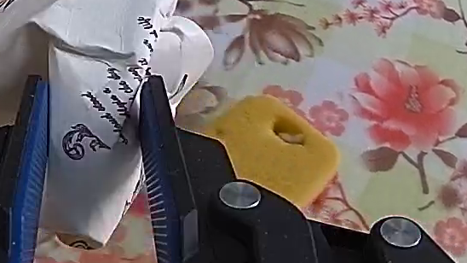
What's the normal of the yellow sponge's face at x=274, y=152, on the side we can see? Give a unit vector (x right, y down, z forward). x=0.05, y=-0.56, z=-0.82
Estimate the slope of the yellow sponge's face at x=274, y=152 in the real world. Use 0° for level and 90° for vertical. 3 degrees
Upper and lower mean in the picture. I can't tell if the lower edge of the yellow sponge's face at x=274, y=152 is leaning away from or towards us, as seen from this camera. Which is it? towards
